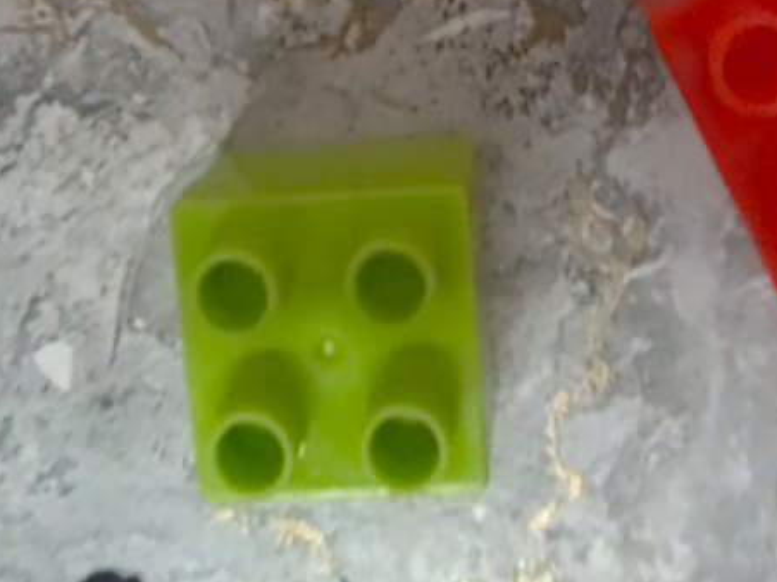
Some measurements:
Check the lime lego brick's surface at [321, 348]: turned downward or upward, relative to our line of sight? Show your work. Normal (right, down, forward): x=-0.15, y=0.38, z=-0.91
Result: down
